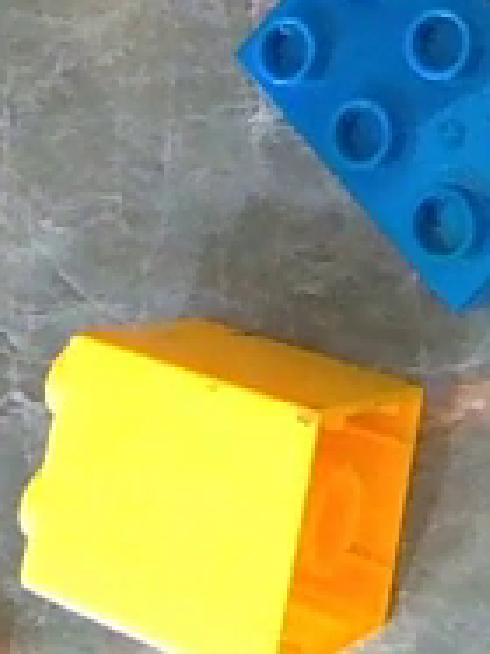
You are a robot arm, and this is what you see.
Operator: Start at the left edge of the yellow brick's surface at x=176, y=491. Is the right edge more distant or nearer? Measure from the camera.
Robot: Nearer.
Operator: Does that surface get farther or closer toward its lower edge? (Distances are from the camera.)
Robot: Farther.
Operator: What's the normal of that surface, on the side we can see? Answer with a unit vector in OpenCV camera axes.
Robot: (-0.52, 0.07, -0.85)
